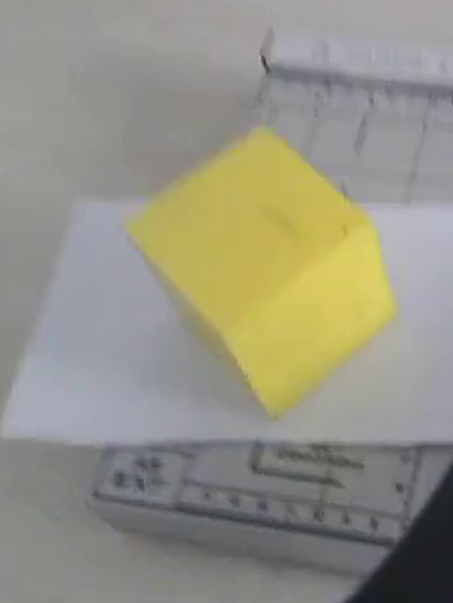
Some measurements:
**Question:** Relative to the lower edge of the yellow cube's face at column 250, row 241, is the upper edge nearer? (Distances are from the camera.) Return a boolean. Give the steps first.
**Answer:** Normal (right, down, forward): (-0.30, -0.53, -0.79)
Result: false

